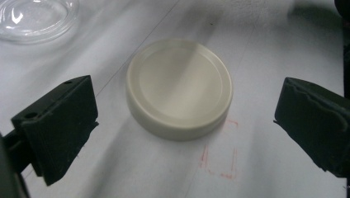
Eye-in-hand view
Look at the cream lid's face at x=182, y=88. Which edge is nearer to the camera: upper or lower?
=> Lower.
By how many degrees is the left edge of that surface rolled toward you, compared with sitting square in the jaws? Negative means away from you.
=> 7
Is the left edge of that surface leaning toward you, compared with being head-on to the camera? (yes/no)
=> Yes.
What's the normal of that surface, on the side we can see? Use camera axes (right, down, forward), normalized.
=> (0.13, -0.46, -0.88)
